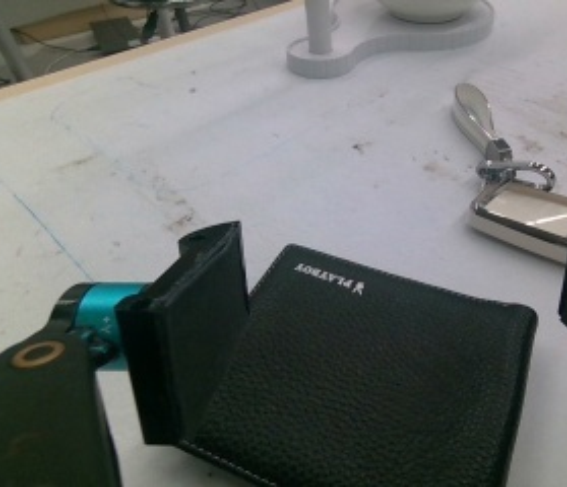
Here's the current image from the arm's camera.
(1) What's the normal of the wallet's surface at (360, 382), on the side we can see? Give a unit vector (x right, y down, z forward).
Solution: [-0.13, -0.71, -0.69]
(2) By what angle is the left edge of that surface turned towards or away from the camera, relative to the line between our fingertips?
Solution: 0°
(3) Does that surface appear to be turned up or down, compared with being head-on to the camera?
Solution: up
